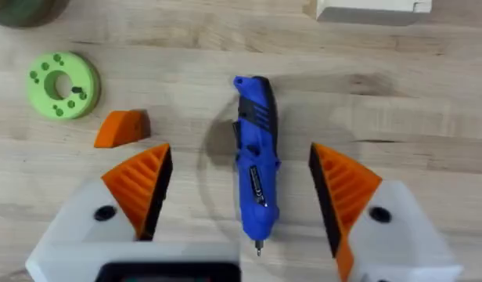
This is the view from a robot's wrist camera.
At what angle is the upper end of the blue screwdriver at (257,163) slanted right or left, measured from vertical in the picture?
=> 0 degrees
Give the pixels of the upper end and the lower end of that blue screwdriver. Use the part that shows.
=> (256,76) and (257,255)
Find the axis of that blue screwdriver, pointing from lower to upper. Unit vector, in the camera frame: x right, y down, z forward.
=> [-0.01, -1.00, -0.04]
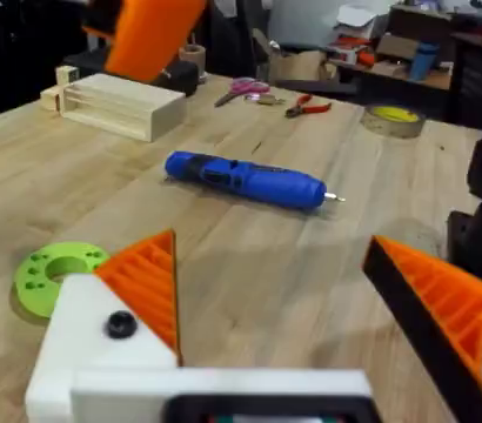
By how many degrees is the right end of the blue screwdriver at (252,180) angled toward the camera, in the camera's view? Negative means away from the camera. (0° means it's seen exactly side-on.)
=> 10
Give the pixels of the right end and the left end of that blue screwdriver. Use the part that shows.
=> (344,200) and (166,161)
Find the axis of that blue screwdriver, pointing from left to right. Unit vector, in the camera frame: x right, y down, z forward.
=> [0.96, 0.24, -0.17]
